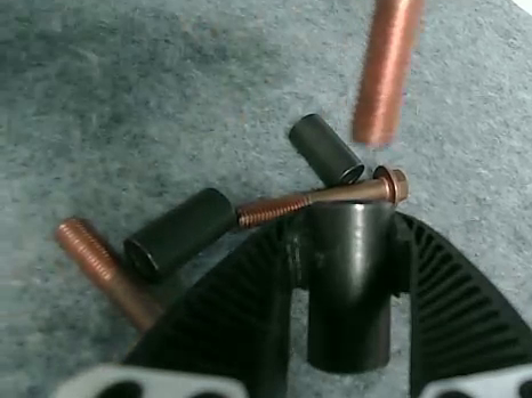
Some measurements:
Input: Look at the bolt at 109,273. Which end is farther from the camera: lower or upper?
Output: upper
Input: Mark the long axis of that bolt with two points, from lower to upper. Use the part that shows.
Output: 154,324 and 62,221
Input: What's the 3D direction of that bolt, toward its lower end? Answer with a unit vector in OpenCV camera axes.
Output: (0.69, 0.64, -0.34)
